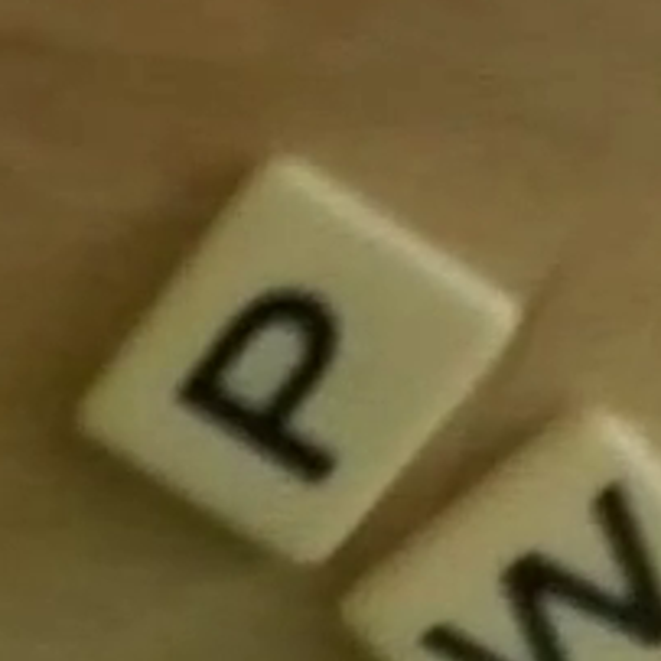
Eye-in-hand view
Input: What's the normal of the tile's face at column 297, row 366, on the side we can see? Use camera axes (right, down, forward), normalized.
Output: (0.31, 0.19, -0.93)
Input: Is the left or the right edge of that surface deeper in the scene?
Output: Right.
